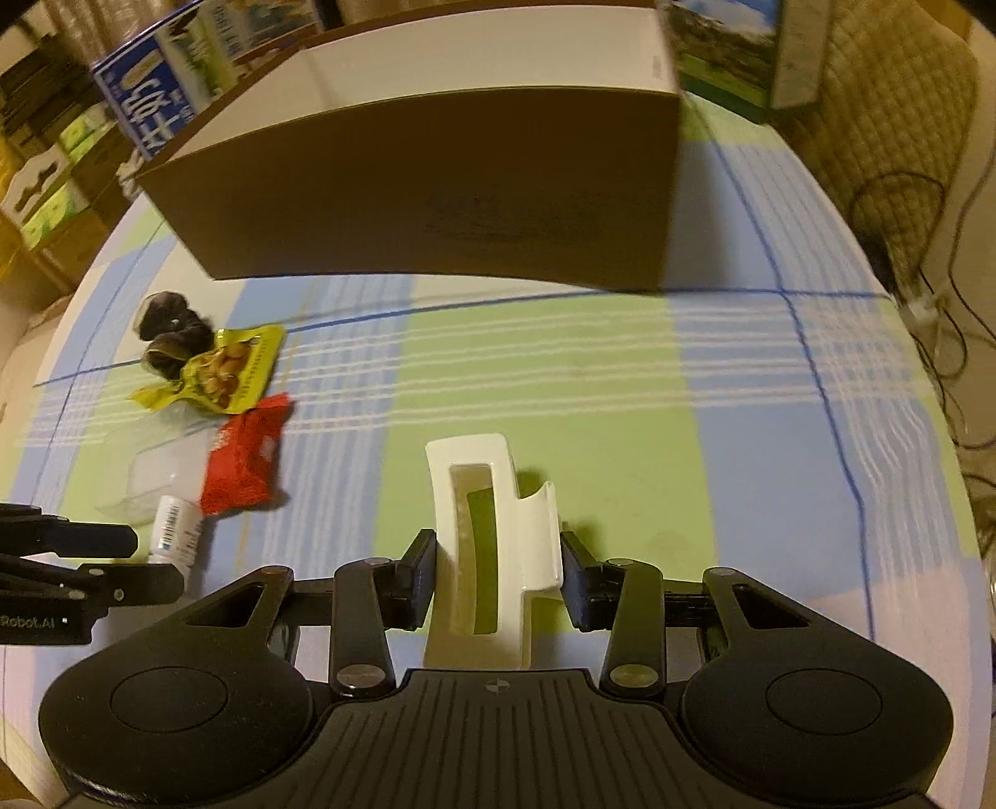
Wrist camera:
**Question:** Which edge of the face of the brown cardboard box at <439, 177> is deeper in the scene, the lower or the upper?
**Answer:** lower

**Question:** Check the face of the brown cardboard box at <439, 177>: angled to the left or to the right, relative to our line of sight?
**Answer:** left

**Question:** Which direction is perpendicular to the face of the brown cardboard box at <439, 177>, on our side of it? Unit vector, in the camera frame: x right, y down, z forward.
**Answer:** x=-0.22, y=0.88, z=-0.43

